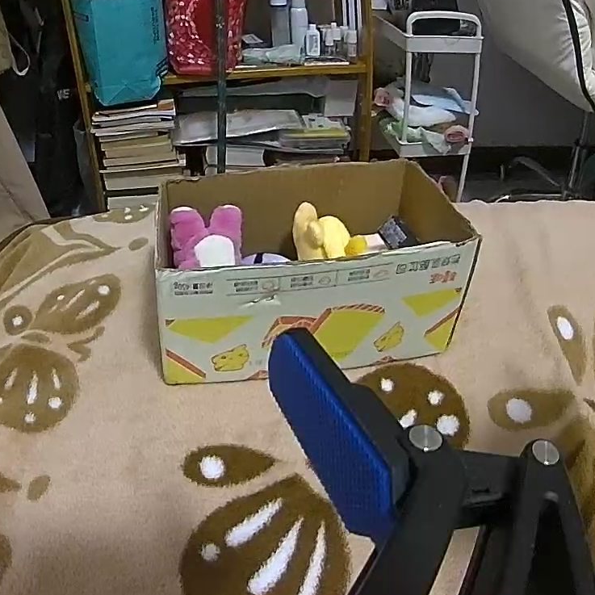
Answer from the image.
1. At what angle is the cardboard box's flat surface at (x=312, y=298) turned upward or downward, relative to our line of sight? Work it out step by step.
Normal (right, down, forward): (0.21, 0.64, -0.74)
Result: down by 41 deg
